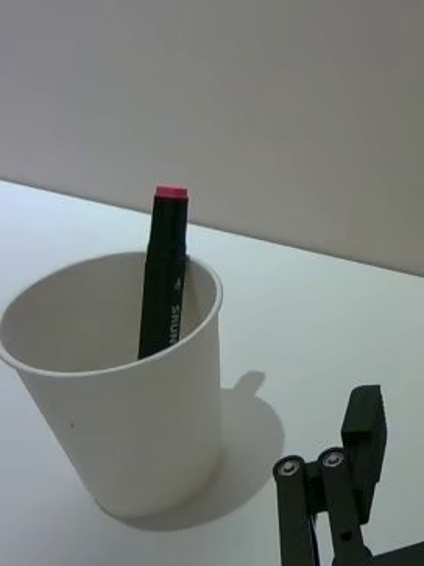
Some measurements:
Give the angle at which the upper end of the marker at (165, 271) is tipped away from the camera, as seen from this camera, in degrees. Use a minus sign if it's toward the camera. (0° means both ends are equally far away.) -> -6
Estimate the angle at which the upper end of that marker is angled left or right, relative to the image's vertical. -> 5° right
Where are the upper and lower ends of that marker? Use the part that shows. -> (173, 187) and (158, 357)
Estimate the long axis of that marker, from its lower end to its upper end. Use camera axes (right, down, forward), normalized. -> (0.06, -0.99, -0.12)
